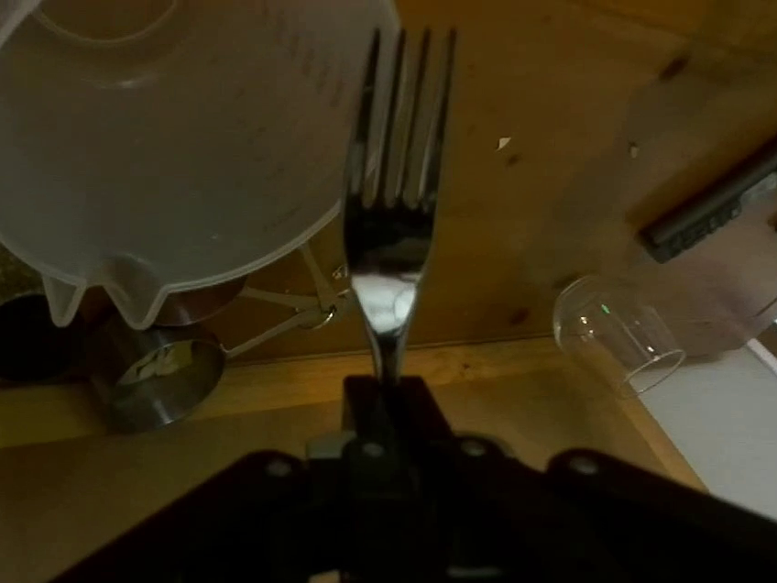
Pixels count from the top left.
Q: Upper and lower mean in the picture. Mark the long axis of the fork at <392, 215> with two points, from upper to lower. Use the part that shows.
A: <404, 30> and <381, 383>
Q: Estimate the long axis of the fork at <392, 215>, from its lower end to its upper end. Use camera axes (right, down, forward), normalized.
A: (0.06, -1.00, -0.02)
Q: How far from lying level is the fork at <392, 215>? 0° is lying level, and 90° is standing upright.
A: 42 degrees
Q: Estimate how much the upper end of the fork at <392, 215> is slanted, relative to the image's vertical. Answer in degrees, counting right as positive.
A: 4
